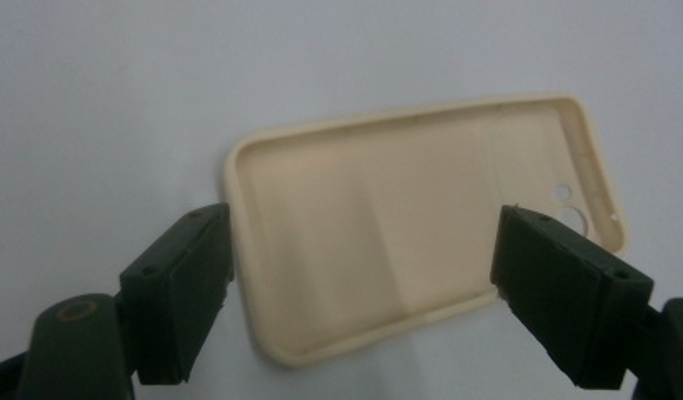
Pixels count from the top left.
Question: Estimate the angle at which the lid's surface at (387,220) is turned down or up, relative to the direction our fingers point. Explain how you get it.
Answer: Normal (right, down, forward): x=0.28, y=-0.17, z=-0.95
Fingers: x=-0.04, y=-0.31, z=0.95
Result: 28 degrees up.

